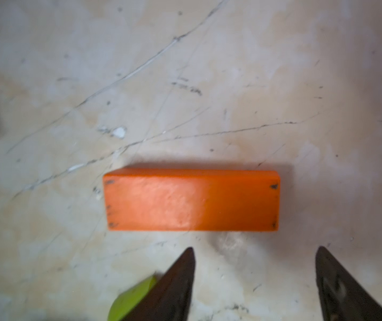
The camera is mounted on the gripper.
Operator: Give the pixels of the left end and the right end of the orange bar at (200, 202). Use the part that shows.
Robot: (98, 201) and (280, 204)
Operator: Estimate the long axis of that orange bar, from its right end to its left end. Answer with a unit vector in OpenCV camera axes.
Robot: x=-0.96, y=-0.03, z=0.28
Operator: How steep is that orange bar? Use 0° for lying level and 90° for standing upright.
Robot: 0 degrees
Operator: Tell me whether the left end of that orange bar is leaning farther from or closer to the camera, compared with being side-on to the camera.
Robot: farther from the camera
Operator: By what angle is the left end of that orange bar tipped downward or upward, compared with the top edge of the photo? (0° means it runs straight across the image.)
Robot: upward by 1 degree
